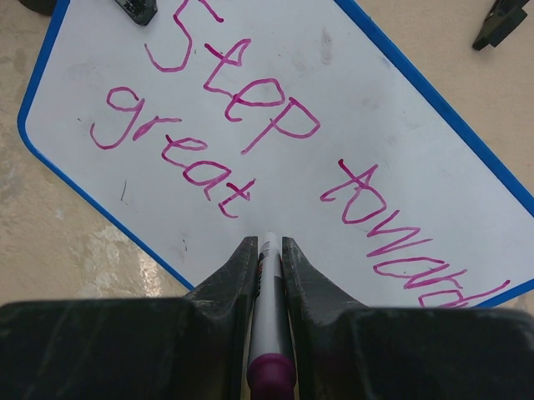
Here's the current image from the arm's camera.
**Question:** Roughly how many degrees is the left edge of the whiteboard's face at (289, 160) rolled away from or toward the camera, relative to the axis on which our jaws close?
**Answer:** 14° away

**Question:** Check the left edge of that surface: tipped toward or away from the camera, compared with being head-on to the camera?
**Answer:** away

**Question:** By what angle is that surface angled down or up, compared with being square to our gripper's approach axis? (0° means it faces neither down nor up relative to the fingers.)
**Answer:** 25° up

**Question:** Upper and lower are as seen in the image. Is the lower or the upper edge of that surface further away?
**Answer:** lower

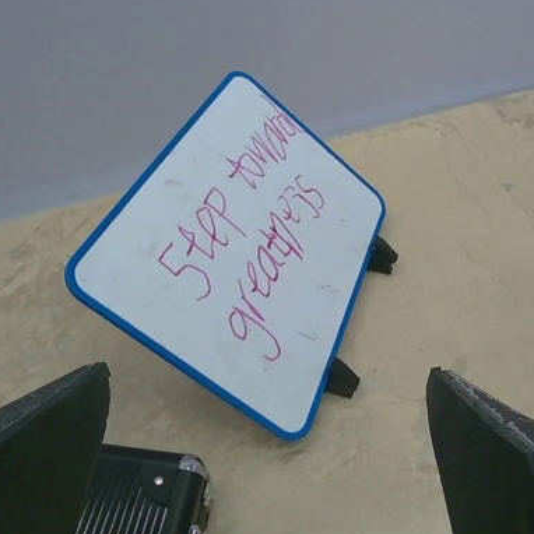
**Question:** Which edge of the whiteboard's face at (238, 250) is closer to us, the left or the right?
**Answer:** left

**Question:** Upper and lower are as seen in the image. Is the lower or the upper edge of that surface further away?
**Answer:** upper

